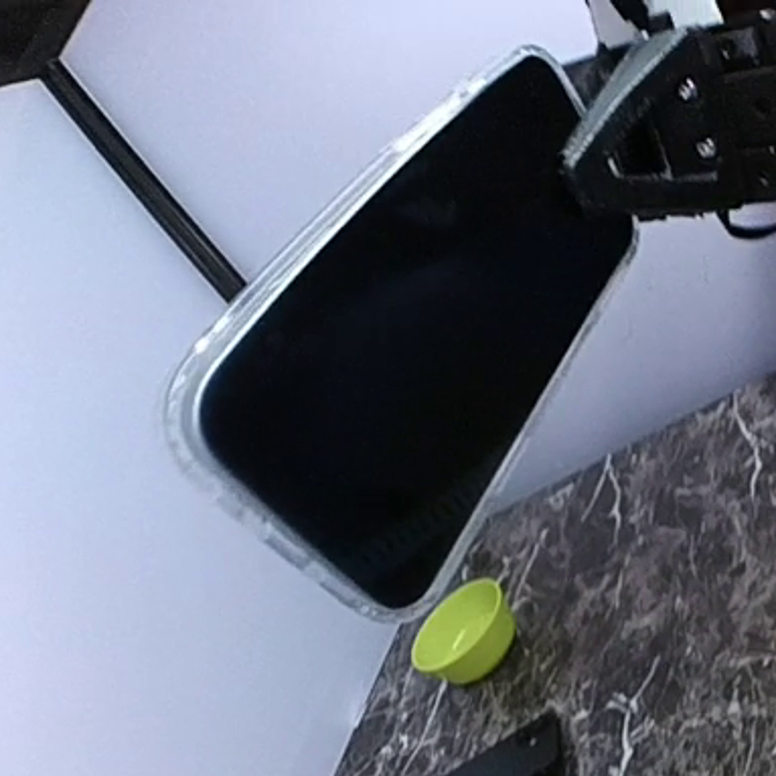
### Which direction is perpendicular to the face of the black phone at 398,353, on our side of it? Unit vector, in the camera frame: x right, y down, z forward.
x=0.58, y=-0.07, z=-0.81

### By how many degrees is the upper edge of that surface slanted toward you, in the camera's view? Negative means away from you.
-7

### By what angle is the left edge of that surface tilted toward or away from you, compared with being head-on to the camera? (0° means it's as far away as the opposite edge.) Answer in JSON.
{"direction": "toward", "degrees": 37}

